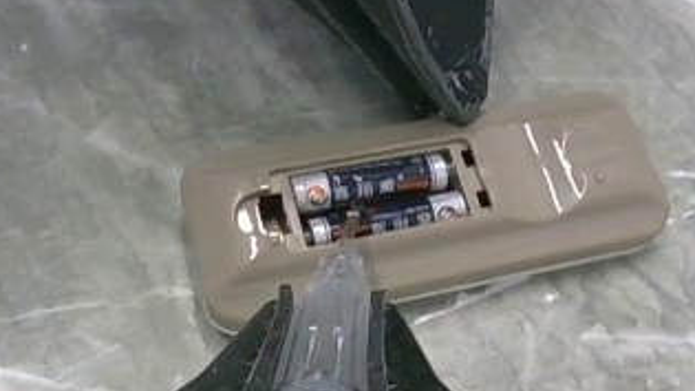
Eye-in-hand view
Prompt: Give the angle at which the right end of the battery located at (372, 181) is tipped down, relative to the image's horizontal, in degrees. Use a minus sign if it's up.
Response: -10

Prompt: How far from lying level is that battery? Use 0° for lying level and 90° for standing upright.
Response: 1 degree.

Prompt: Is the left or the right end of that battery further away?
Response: Right.

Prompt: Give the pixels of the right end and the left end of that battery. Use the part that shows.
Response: (451, 168) and (293, 195)

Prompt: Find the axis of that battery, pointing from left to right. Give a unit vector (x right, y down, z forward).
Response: x=0.96, y=-0.17, z=0.22

